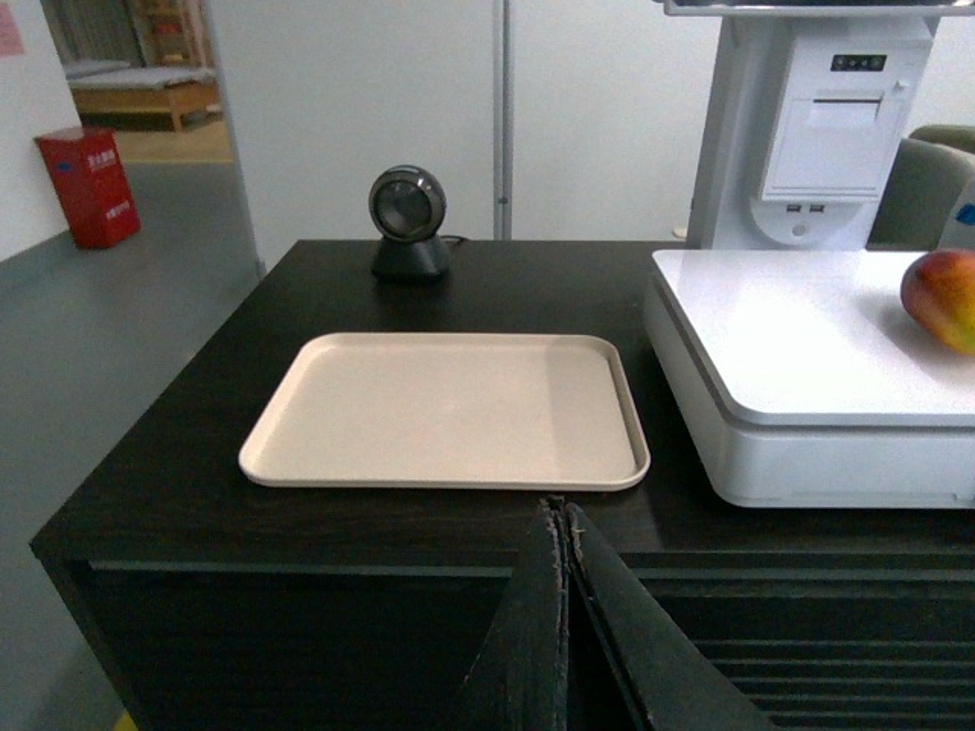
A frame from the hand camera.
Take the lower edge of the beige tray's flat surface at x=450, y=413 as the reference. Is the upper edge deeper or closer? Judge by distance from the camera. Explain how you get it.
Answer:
Normal (right, down, forward): (-0.02, -0.86, -0.50)
Result: Deeper
